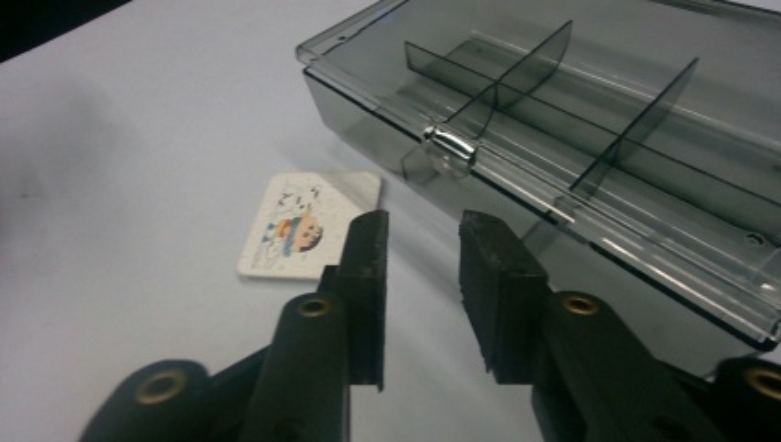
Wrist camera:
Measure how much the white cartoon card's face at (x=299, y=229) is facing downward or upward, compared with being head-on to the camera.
Upward by 36 degrees.
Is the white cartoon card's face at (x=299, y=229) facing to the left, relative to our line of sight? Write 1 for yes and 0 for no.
1
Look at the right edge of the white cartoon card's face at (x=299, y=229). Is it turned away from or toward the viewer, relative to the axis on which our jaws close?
Toward the viewer.
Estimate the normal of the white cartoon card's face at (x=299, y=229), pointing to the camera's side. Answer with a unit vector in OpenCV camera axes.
[-0.15, -0.57, -0.81]
